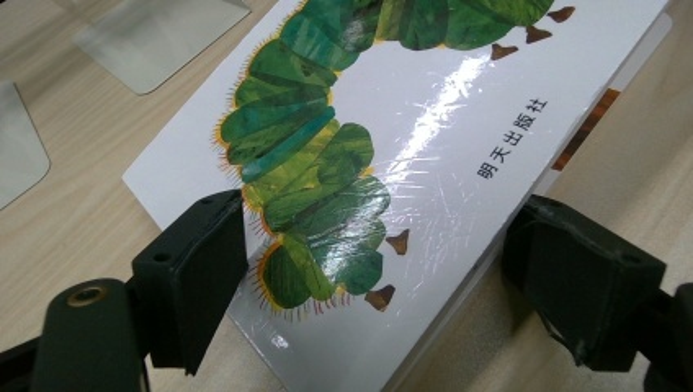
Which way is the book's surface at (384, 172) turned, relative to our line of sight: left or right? Left.
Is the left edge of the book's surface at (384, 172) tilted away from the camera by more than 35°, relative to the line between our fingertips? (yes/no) No.
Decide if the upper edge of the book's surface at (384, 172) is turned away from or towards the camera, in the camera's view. Away.
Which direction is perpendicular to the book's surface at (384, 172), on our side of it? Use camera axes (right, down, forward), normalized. (-0.33, -0.36, -0.87)
